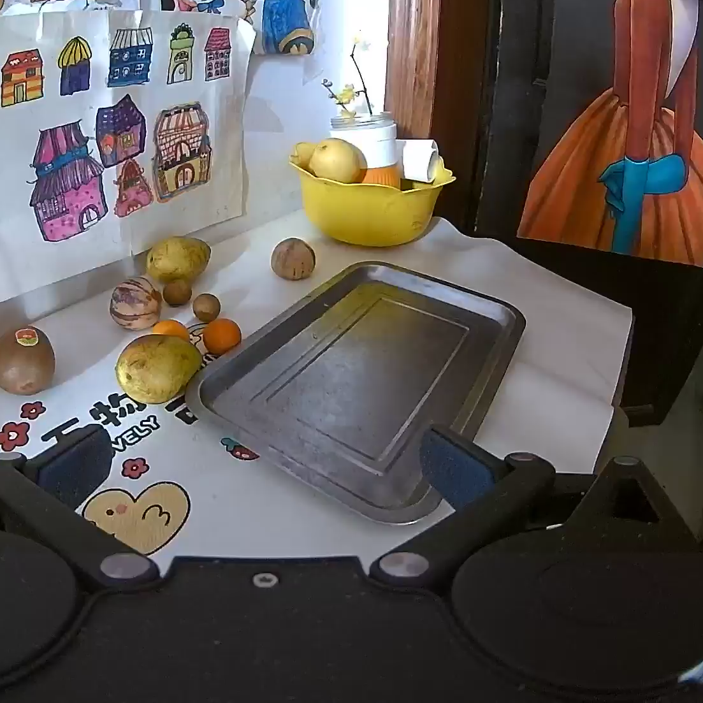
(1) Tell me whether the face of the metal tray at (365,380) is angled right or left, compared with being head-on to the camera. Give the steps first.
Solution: Normal (right, down, forward): x=0.10, y=-0.79, z=-0.61
Result: Right.
